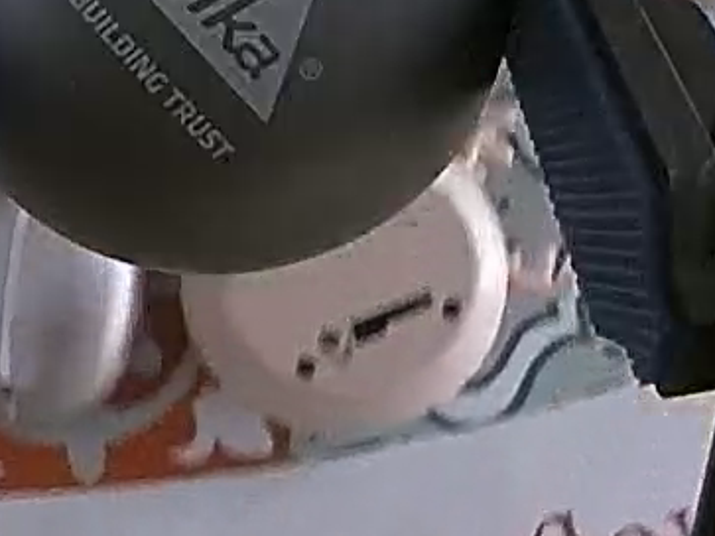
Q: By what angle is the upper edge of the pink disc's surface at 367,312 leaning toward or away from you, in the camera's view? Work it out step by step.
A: Normal (right, down, forward): x=0.10, y=-0.10, z=-0.99
Result: 4 degrees away from me
